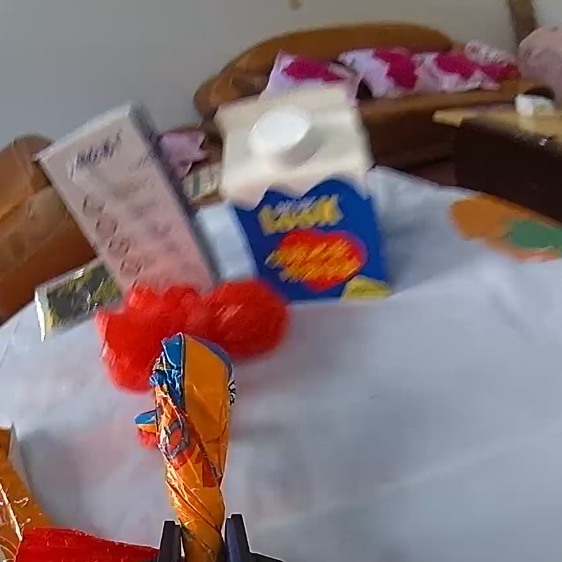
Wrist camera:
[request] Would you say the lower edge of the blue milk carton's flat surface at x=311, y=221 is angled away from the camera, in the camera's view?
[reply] Yes
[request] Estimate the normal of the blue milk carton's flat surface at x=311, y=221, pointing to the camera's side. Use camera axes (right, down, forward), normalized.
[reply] (-0.14, 0.53, -0.84)
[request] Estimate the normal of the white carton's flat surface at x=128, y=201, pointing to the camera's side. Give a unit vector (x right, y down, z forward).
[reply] (0.15, 0.46, -0.87)
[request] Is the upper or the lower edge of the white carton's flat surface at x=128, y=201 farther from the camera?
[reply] The lower edge
